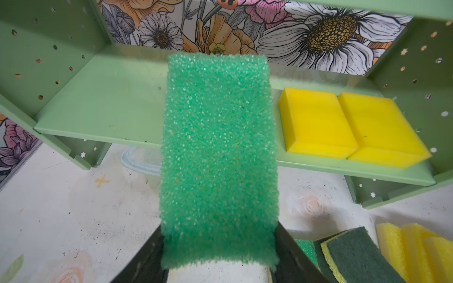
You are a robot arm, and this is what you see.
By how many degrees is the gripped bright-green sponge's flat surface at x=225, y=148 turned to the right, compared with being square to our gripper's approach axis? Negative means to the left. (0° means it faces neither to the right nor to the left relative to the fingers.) -1
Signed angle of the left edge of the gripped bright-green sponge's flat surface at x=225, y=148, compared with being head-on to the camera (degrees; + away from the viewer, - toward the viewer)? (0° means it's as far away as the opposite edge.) -2
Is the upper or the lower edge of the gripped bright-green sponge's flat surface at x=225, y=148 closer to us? lower
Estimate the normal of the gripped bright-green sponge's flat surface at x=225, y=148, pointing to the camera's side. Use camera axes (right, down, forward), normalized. (0.04, -0.22, -0.97)
